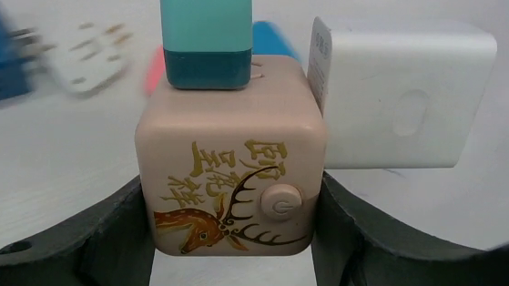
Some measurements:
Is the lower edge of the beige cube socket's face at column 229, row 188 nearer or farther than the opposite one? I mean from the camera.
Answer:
farther
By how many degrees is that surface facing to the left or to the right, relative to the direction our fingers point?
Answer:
2 deg to the right
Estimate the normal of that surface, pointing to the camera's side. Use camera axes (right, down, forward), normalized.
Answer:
[0.04, 0.48, -0.87]
